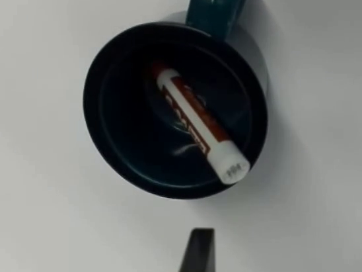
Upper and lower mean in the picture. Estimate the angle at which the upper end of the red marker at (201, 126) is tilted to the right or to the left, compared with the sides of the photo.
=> 35 degrees left
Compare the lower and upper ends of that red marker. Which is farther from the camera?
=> upper
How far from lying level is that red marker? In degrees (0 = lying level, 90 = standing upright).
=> 47 degrees
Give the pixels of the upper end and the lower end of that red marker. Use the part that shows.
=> (160, 68) and (240, 180)
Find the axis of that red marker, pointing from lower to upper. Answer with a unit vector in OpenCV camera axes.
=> [-0.42, -0.64, 0.65]
